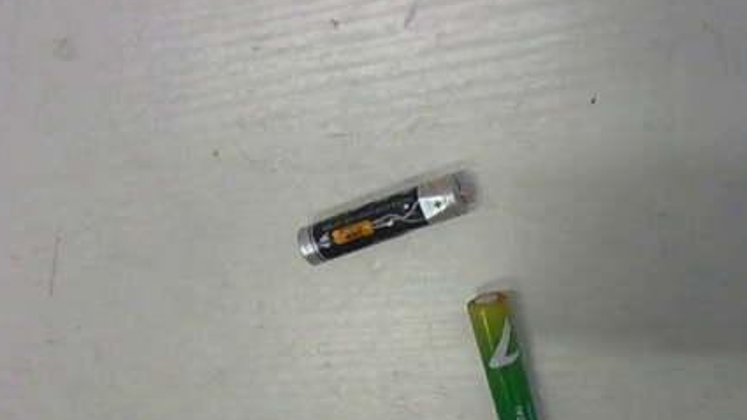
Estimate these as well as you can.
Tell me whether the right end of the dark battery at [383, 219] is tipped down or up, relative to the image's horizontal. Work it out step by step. Ends: right [465, 190]; left [299, 250]
Result: Up.
